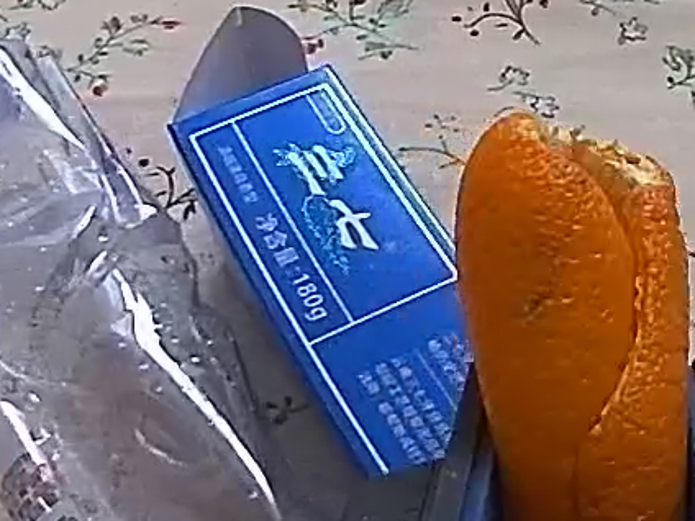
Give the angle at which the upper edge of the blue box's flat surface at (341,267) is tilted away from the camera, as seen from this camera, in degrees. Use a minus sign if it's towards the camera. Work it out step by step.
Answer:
Normal (right, down, forward): (0.00, -0.58, -0.82)
Result: 35
